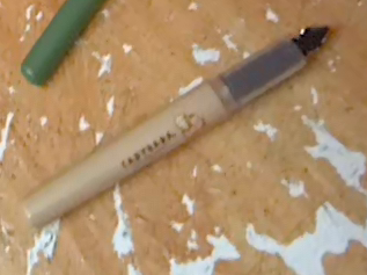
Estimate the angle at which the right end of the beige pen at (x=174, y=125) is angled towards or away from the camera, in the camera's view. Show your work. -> Ends: right (x=329, y=30); left (x=26, y=216)
Axis, left to right (right, down, forward): [0.85, -0.53, -0.03]
Result: Towards the camera by 2°
